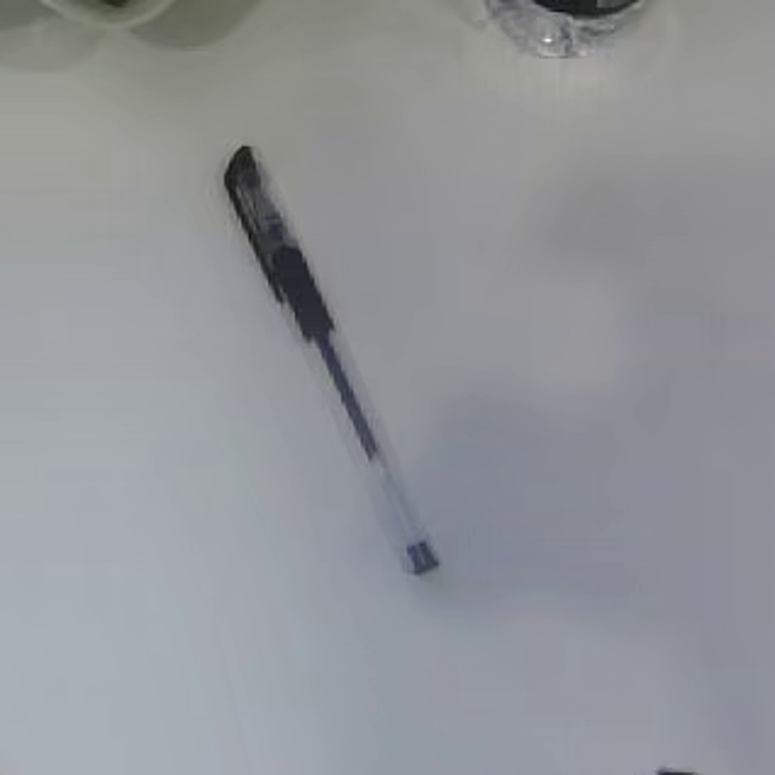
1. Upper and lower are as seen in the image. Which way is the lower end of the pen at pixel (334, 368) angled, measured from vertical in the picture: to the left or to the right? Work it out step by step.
Ends: lower (431, 572); upper (232, 152)
Result: right
